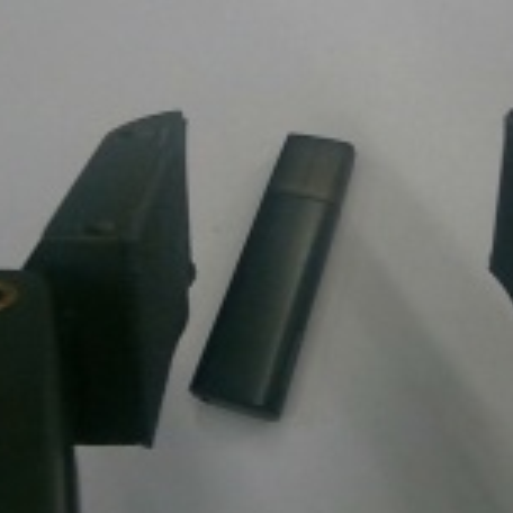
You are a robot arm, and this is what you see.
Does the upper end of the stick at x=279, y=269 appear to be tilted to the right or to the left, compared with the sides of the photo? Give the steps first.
Ends: upper x=324, y=134; lower x=233, y=410
Result: to the right

